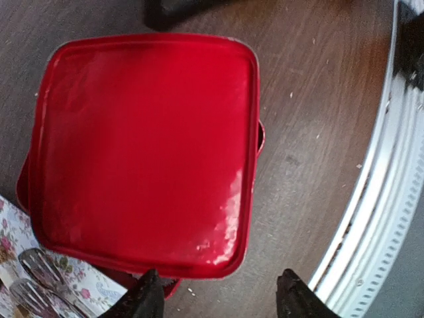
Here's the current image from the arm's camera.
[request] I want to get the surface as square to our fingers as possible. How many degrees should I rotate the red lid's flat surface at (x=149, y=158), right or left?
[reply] Turn it 4 degrees left
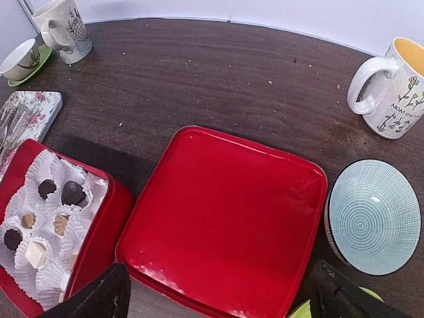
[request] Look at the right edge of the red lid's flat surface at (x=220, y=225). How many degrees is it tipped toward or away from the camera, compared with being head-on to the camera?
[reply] 2 degrees toward the camera
